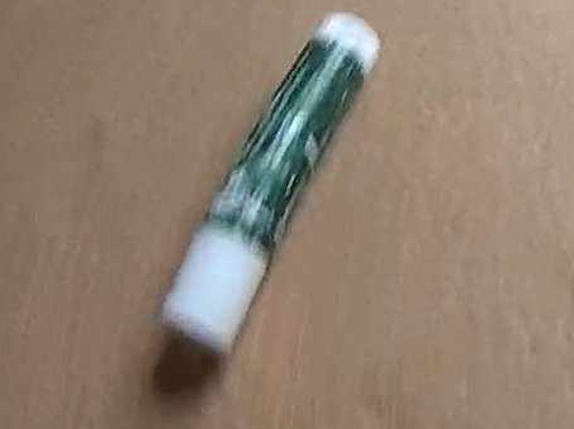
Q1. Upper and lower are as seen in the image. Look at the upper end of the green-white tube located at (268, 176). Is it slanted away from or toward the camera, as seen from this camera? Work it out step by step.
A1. Ends: upper (360, 19); lower (192, 342)
Axis, lower to upper (right, down, forward): (0.42, -0.83, 0.36)
Result: Away from the camera.

